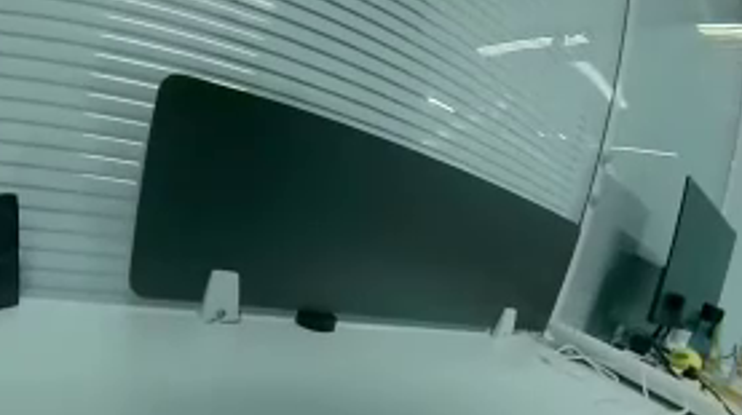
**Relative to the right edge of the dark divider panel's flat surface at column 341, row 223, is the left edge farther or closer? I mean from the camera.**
closer

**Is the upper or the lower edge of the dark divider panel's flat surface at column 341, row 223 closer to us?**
the upper edge

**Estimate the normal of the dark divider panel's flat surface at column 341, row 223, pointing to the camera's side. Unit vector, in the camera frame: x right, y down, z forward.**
(0.54, 0.16, -0.83)

